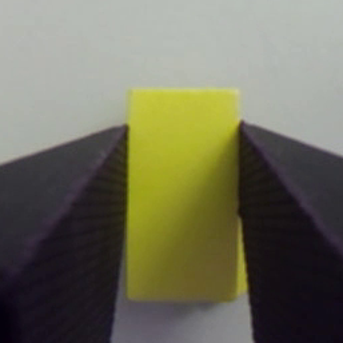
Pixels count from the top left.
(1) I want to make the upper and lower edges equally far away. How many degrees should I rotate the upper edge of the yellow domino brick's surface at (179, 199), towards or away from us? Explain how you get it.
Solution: Normal (right, down, forward): x=0.01, y=0.15, z=-0.99
Result: Turn it 11° away from us
